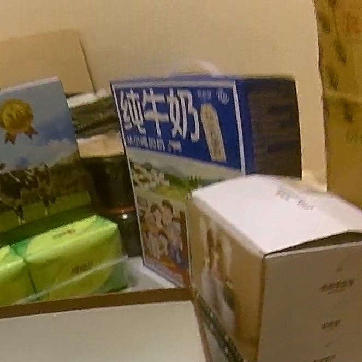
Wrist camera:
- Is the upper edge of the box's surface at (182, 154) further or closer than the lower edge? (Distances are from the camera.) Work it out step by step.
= Normal (right, down, forward): (-0.77, 0.23, -0.60)
Result: Closer.
